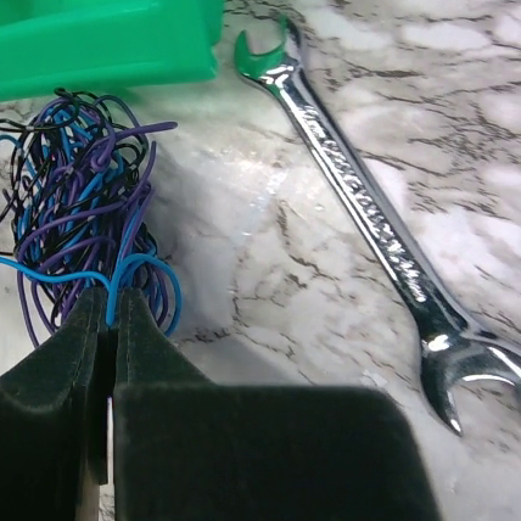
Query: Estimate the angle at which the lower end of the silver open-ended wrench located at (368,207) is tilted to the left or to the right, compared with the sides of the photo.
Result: 33° right.
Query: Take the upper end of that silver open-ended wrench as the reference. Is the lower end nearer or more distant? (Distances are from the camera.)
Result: Nearer.
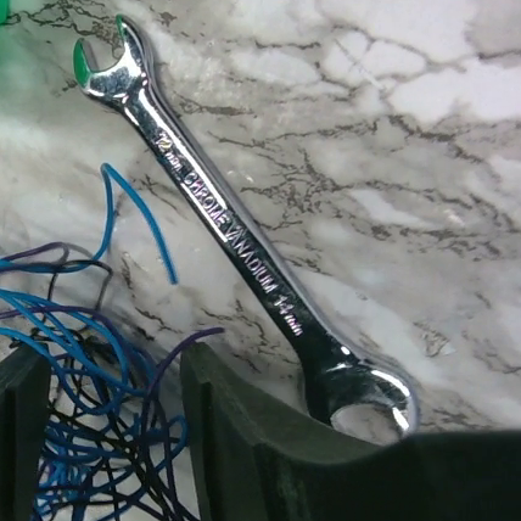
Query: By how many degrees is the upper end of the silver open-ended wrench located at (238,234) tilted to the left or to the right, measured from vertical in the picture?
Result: 35° left.
